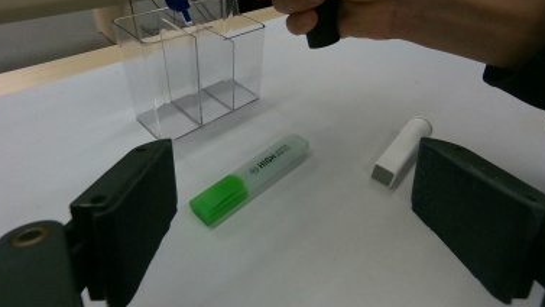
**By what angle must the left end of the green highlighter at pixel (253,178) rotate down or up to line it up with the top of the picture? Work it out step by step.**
Ends: left (198,218); right (305,140)
Result: Turn it 36 degrees up.

